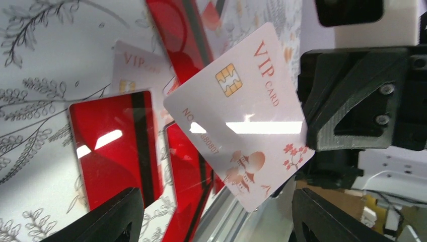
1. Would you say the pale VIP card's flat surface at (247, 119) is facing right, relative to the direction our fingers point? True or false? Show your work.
Normal (right, down, forward): x=0.44, y=0.35, z=-0.83
Fingers: x=0.02, y=-0.42, z=0.91
Result: True
